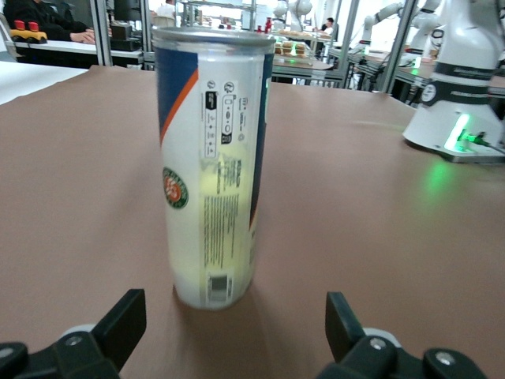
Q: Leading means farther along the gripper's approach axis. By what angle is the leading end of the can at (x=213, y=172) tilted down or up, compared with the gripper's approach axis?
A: Down by 64°.
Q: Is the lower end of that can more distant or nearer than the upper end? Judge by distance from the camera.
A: More distant.
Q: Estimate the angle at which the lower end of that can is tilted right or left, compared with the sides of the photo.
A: Right by 1°.
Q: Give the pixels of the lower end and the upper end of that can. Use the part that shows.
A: (x=214, y=309) and (x=211, y=28)
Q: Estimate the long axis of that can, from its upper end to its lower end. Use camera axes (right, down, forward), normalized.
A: x=-0.06, y=0.86, z=0.50
